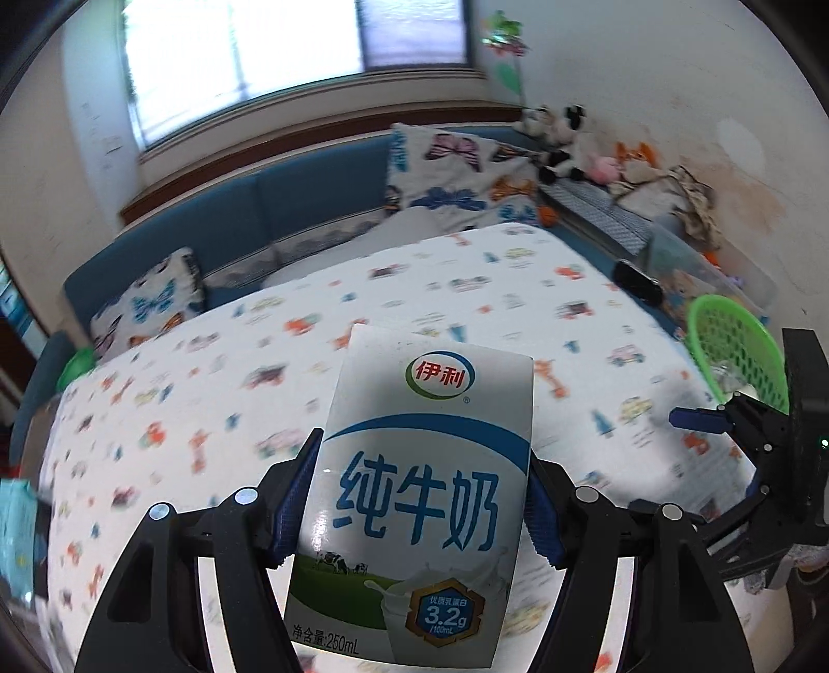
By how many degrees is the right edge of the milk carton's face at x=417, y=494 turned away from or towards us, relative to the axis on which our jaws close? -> away by 3 degrees
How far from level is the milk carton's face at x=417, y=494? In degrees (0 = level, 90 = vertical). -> 13 degrees
